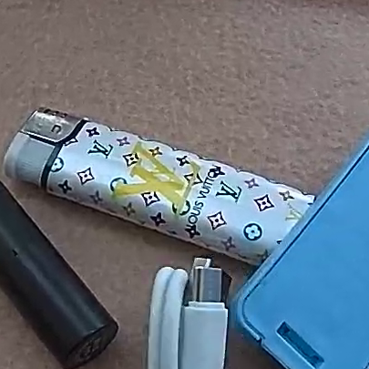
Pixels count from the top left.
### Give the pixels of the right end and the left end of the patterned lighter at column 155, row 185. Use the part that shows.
column 298, row 238 and column 11, row 136

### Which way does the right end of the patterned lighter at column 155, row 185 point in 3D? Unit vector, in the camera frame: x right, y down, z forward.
[0.92, 0.33, -0.21]

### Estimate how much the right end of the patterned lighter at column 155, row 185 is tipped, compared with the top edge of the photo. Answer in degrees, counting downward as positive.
20

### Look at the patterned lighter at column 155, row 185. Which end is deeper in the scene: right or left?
The left end

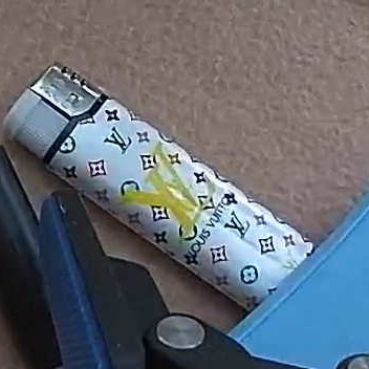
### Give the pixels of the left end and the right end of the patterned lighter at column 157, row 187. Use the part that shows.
column 23, row 92 and column 290, row 281

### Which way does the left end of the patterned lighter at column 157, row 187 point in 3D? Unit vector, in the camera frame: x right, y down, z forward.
[-0.82, -0.57, -0.10]

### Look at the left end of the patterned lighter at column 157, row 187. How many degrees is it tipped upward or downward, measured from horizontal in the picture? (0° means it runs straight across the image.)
35 deg upward

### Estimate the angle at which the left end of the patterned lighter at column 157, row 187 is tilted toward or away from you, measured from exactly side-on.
4 deg toward me

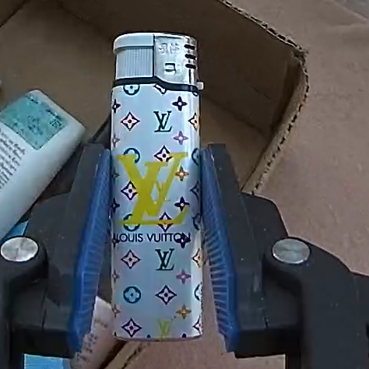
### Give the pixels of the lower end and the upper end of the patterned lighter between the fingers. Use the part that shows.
column 158, row 340 and column 153, row 33

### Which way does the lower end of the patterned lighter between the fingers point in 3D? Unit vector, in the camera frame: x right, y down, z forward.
[0.03, 1.00, -0.06]

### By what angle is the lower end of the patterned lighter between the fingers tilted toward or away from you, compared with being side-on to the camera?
4 deg toward me

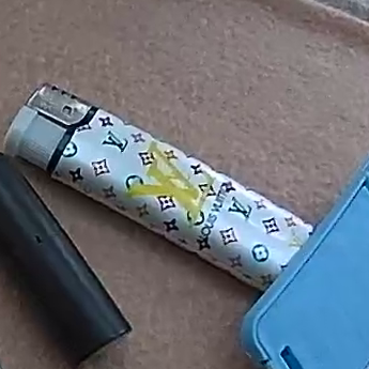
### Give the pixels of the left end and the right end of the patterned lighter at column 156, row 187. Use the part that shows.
column 17, row 112 and column 292, row 267

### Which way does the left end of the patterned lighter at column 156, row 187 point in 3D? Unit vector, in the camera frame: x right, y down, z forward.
[-0.88, -0.48, -0.03]

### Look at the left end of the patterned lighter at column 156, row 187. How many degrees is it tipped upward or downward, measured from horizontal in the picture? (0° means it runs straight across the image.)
29 deg upward

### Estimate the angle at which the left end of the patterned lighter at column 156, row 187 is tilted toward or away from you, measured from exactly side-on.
0 deg

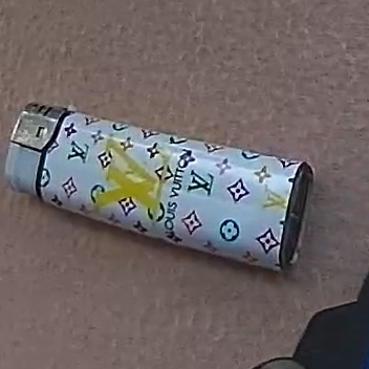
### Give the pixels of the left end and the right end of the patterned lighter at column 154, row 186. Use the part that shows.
column 11, row 136 and column 301, row 228

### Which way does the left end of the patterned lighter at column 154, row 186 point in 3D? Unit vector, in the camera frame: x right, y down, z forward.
[-0.83, -0.22, 0.51]

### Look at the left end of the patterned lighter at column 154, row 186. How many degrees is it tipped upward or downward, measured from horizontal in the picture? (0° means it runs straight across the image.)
17 deg upward

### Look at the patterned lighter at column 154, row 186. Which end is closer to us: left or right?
The right end

